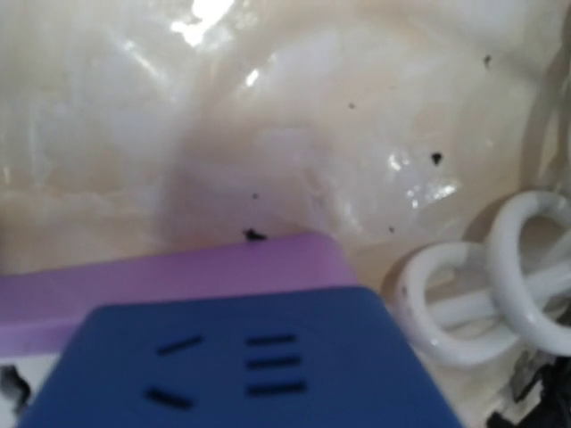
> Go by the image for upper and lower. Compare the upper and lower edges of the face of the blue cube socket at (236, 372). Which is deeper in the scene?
The upper edge
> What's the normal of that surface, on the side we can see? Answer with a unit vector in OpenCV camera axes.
[-0.04, -0.94, -0.35]
